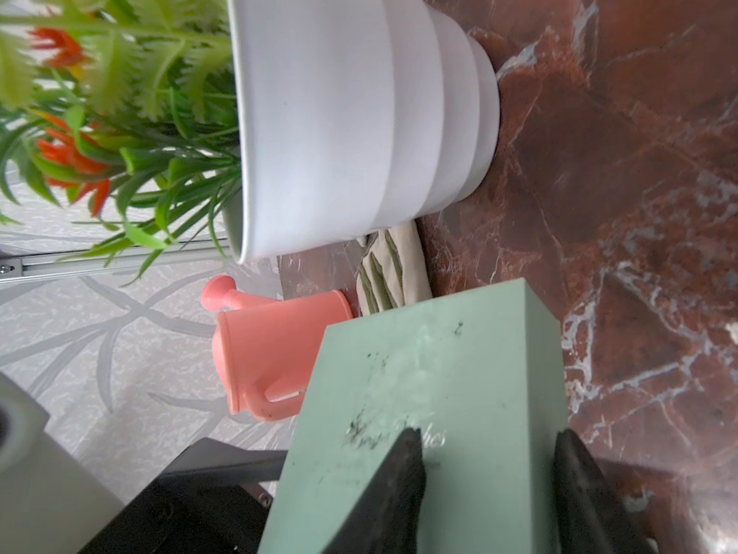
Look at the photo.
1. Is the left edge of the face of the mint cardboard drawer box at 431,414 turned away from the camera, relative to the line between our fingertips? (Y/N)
Y
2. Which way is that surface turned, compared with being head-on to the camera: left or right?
Left.
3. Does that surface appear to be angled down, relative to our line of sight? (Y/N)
N
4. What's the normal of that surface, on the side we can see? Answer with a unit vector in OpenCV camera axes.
[-0.68, -0.48, -0.55]
